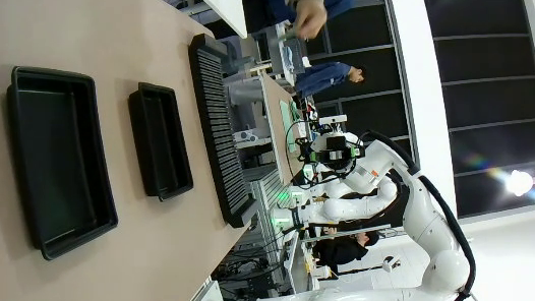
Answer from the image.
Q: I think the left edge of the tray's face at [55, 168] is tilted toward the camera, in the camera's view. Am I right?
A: Yes.
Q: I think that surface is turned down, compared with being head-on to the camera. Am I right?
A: No.
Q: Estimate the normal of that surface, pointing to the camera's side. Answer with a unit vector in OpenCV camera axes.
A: (0.96, -0.18, -0.20)
